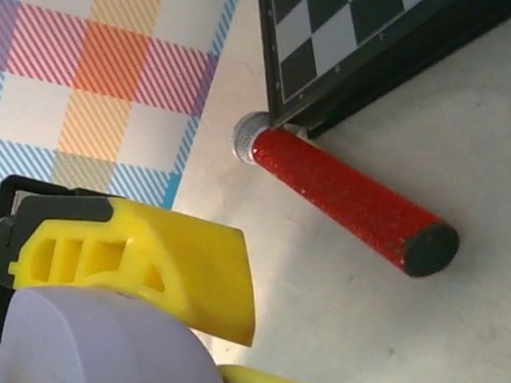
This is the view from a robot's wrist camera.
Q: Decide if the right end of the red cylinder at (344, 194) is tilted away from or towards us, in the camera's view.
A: Towards.
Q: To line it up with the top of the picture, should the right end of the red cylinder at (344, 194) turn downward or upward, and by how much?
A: Turn it up by 33°.
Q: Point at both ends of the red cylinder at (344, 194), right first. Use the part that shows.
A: (449, 262) and (253, 135)
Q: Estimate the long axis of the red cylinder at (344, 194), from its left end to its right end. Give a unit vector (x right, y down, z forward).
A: x=0.48, y=0.42, z=-0.77
